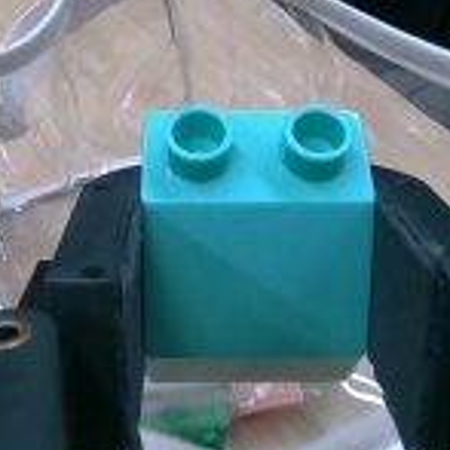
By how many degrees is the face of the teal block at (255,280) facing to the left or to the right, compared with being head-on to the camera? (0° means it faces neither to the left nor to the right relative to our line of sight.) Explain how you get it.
Normal (right, down, forward): x=0.03, y=0.22, z=-0.97
Result: to the right by 4°

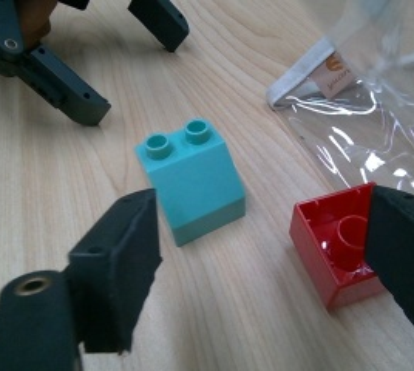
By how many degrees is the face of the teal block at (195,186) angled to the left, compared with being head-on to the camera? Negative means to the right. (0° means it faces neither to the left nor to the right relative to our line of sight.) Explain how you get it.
Normal (right, down, forward): x=0.21, y=0.00, z=-0.98
Result: -10

